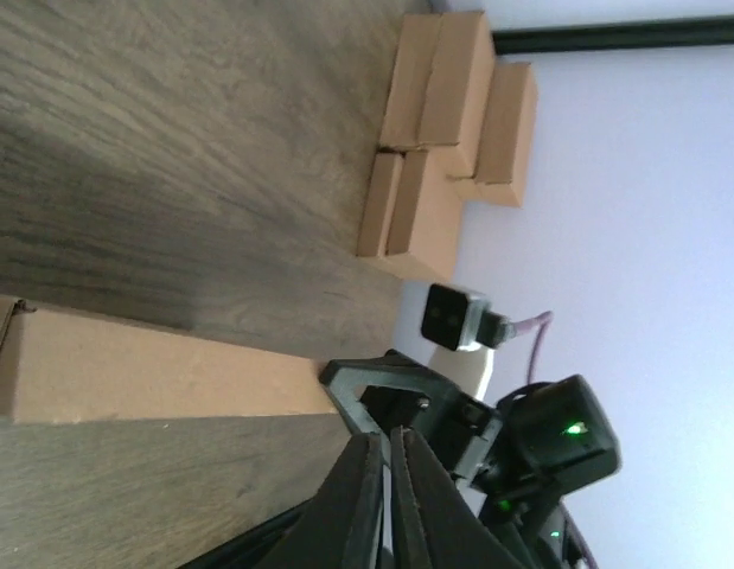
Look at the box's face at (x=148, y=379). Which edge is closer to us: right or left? the left edge
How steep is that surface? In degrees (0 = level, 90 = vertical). 18°
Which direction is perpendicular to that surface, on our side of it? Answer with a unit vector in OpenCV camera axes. [0.92, -0.16, -0.35]
